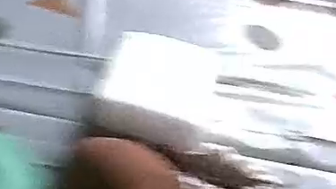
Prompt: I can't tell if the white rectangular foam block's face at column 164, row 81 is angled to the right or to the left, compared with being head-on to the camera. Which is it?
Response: Right

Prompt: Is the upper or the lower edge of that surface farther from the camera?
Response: Upper

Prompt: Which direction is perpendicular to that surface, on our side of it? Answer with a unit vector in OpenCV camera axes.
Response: (0.24, -0.86, -0.45)

